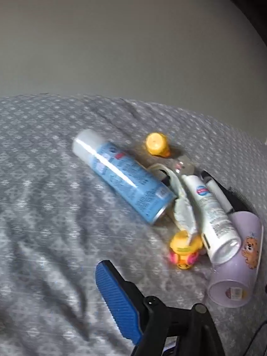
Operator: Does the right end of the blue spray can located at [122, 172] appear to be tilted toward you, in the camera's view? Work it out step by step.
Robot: Ends: right [163, 213]; left [77, 135]
Axis, left to right (right, down, forward): (0.73, 0.63, -0.27)
Result: yes
